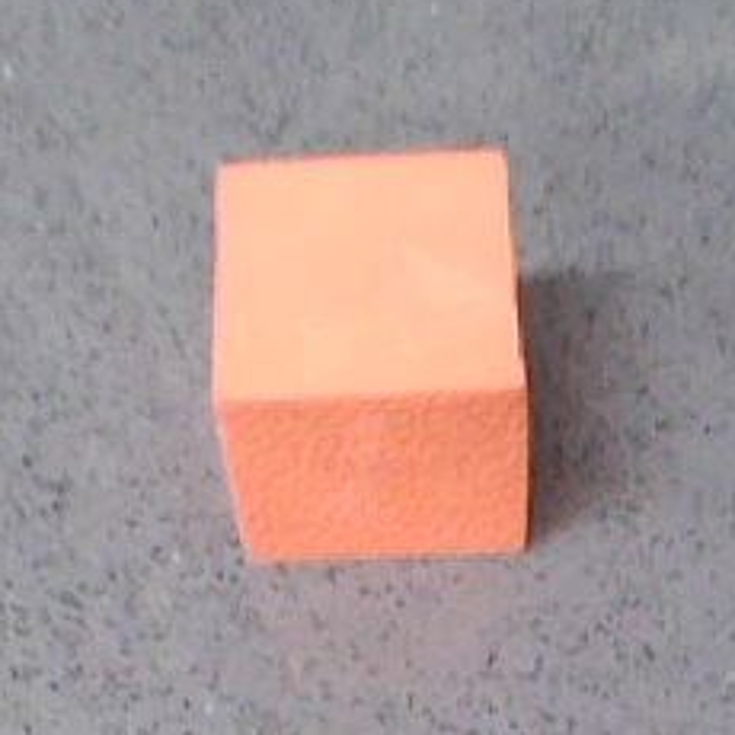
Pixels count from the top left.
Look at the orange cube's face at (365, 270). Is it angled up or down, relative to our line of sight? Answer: Up
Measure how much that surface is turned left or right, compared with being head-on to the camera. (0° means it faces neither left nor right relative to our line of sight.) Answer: 4 degrees left
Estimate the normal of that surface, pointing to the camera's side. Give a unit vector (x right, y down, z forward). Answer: x=-0.05, y=-0.63, z=-0.78
